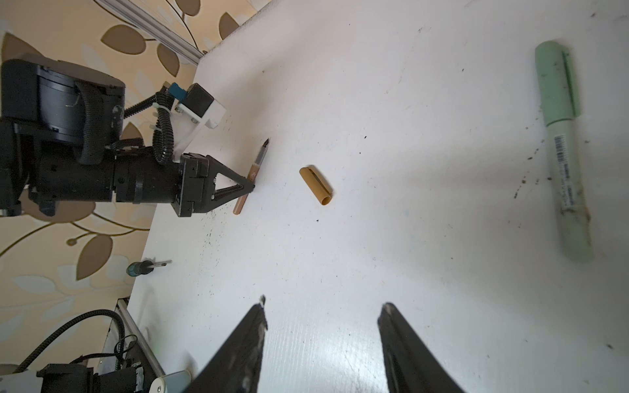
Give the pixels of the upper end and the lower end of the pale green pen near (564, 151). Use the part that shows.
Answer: (552, 38) and (575, 261)
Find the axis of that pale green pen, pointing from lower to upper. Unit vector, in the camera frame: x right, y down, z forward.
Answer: [0.13, -0.97, 0.18]
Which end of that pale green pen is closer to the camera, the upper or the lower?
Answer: Lower
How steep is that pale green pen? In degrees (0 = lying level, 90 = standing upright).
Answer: 0 deg
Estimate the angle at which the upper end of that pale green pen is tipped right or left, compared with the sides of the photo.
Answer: Left by 6 deg
